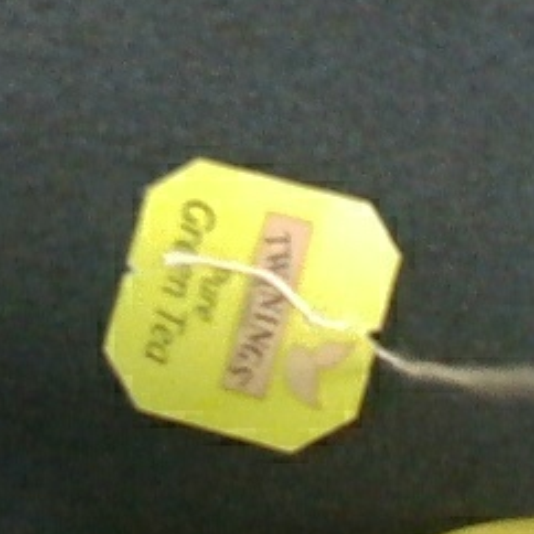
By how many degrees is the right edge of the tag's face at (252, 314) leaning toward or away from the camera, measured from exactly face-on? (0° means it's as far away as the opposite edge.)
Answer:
Away from the camera by 4 degrees.
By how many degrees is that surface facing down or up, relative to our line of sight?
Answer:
Down by 3 degrees.
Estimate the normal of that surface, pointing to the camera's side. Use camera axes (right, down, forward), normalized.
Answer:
x=0.08, y=0.02, z=-1.00
